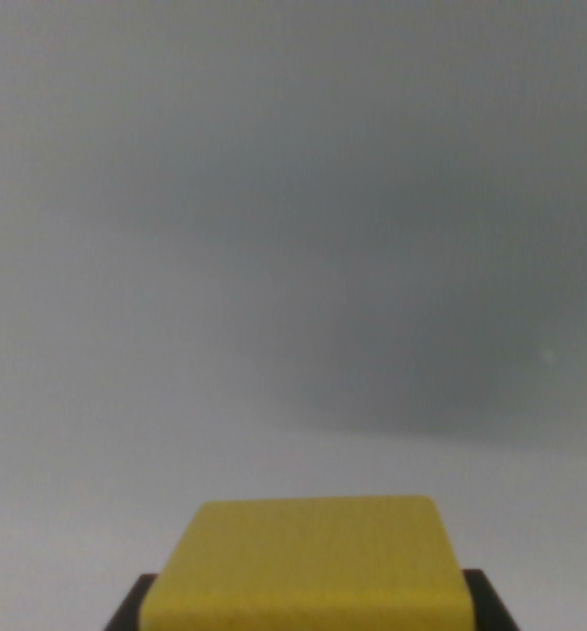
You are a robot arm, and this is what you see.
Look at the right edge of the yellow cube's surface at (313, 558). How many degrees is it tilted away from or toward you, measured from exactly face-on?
4° toward
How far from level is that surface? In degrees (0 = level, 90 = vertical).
84°
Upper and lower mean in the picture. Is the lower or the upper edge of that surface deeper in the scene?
upper
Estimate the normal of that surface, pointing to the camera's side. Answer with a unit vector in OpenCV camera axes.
x=-0.04, y=-0.98, z=-0.18
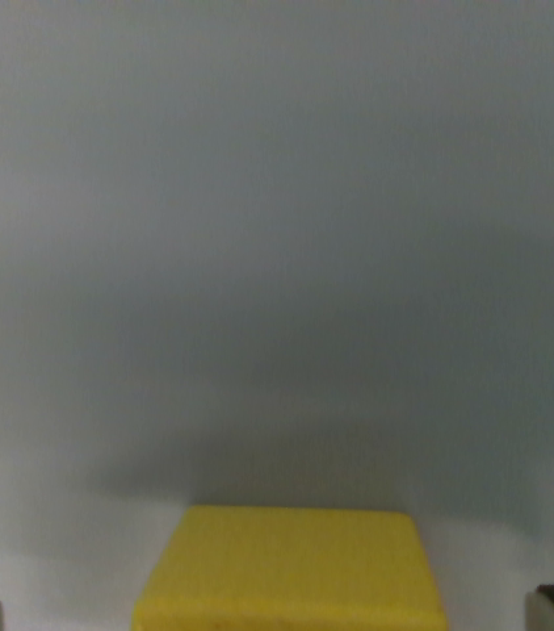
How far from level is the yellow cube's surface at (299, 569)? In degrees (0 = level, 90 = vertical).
90°
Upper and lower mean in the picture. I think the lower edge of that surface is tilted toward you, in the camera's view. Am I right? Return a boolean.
true
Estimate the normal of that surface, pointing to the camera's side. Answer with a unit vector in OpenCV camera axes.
x=0.04, y=-1.00, z=-0.08
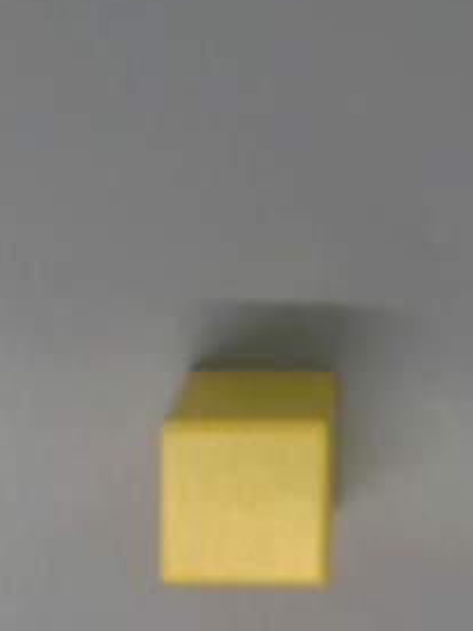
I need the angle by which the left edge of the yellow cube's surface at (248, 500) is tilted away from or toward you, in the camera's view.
5° away
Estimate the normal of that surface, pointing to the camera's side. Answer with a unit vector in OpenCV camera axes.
x=-0.10, y=0.23, z=-0.97
